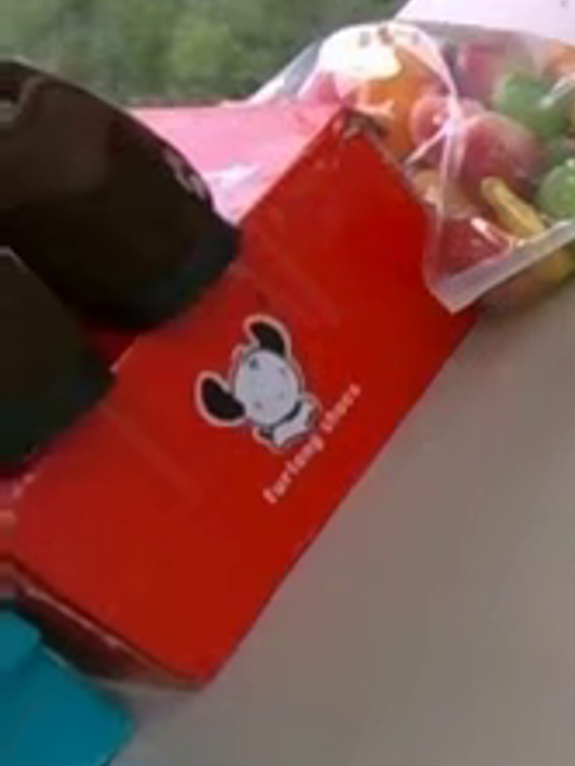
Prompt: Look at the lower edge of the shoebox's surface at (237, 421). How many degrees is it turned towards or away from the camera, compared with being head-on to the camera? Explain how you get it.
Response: Normal (right, down, forward): [0.61, 0.02, -0.79]
Result: Away by 2 degrees

